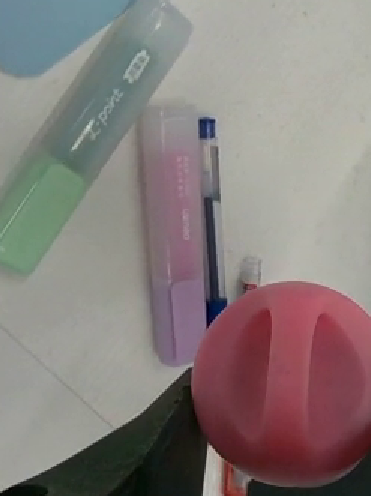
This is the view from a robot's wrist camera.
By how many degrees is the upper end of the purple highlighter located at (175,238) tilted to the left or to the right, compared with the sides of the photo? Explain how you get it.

Ends: upper (170,105); lower (181,365)
Result: 2 degrees left

